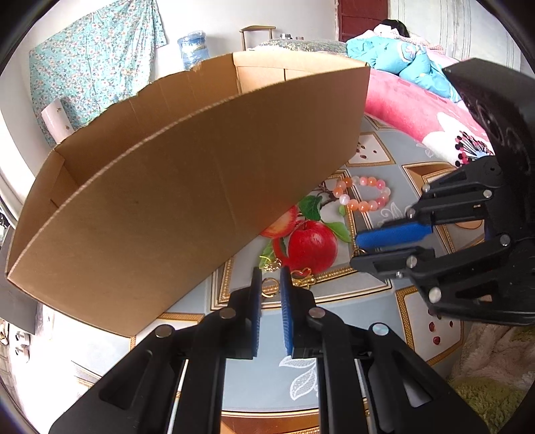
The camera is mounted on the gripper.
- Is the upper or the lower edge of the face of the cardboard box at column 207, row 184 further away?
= the lower edge
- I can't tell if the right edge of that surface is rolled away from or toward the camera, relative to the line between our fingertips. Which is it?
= away from the camera
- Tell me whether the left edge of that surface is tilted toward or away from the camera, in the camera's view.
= toward the camera
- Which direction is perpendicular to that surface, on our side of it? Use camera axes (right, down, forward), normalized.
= (0.68, 0.57, -0.47)
